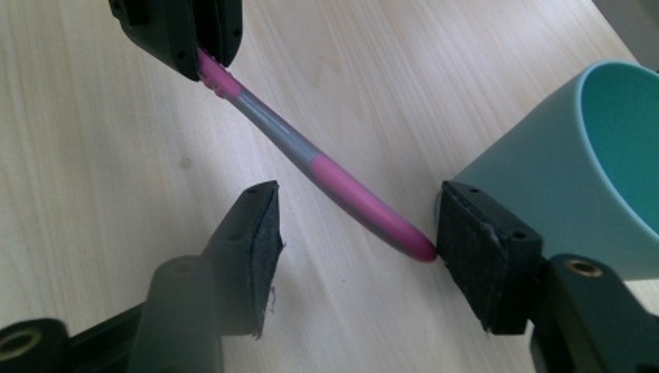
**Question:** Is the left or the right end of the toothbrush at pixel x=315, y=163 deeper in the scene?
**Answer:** left

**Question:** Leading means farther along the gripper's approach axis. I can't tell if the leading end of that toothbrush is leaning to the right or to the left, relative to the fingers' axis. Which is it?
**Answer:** left

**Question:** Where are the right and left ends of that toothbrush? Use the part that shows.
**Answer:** x=429, y=264 and x=193, y=56

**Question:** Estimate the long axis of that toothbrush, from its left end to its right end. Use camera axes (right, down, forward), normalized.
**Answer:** [0.74, 0.66, -0.13]

